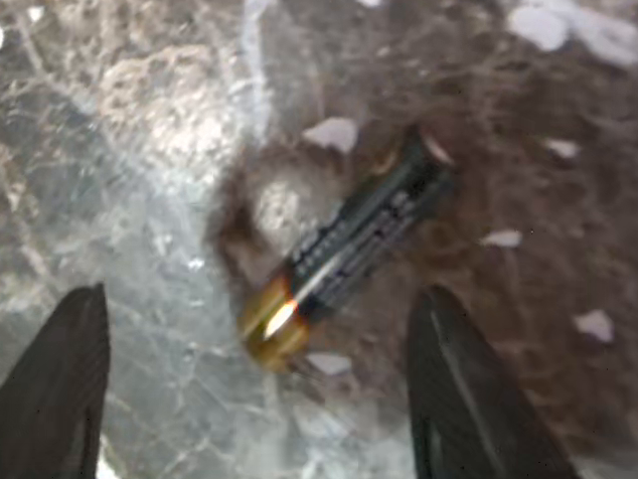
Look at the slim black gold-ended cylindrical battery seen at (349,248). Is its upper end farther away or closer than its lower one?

Closer

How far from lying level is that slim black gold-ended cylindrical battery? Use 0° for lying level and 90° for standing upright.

2°

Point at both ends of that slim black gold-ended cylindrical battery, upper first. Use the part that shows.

(443,150) and (248,351)

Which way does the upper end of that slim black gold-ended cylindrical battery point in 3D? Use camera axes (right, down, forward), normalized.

x=0.68, y=-0.62, z=-0.38

